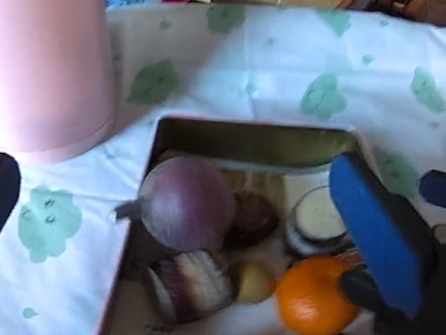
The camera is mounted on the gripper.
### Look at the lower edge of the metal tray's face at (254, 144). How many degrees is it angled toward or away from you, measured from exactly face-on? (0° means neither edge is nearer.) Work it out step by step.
Normal (right, down, forward): [-0.03, 0.70, -0.72]
Result: Away by 41°

